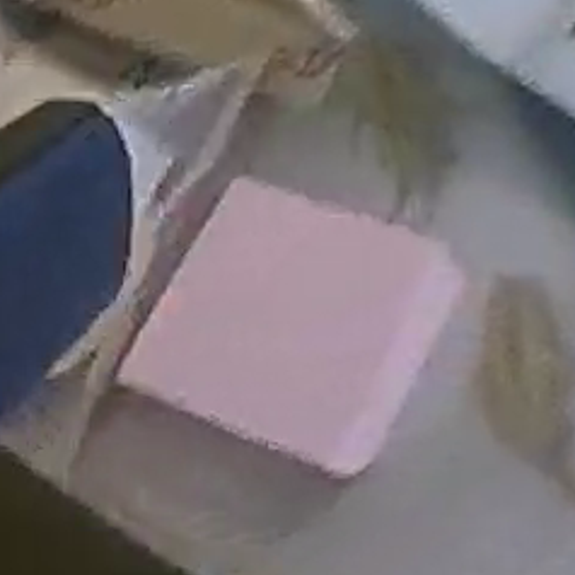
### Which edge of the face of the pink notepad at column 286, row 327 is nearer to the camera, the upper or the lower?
Lower.

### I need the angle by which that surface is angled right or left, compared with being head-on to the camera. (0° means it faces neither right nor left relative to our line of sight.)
17° left.

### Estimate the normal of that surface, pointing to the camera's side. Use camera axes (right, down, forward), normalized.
x=-0.27, y=-0.44, z=-0.86

